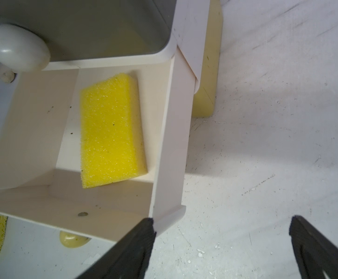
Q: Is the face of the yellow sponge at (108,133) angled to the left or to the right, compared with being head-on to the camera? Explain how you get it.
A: Normal (right, down, forward): x=-0.50, y=-0.14, z=-0.86
Result: To the left.
